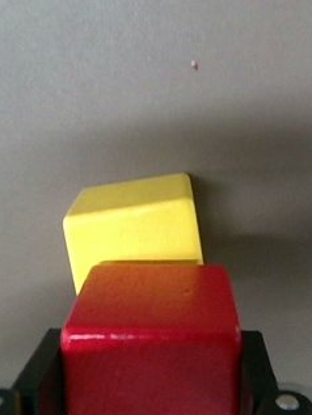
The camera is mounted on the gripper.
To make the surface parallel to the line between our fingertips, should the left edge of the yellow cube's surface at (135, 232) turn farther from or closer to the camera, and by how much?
Turn it 1 degree farther from the camera
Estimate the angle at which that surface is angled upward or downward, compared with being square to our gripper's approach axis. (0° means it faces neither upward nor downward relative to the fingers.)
4 degrees down
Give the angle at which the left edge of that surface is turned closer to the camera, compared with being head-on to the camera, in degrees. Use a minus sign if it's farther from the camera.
-4
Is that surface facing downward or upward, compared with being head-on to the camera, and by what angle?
16 degrees down
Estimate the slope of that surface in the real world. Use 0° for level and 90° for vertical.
3 degrees
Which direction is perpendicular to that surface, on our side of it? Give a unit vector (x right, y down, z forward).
(-0.03, 0.23, -0.97)
